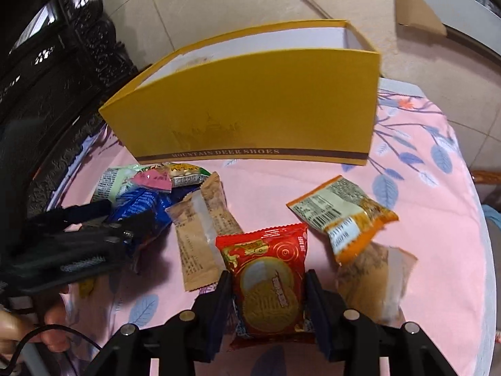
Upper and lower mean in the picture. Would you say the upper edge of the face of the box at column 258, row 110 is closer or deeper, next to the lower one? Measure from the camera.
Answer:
Closer
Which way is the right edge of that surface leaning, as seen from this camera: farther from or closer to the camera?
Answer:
Closer to the camera
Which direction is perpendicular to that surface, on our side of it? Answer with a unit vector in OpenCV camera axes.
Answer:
x=-0.26, y=0.81, z=-0.53
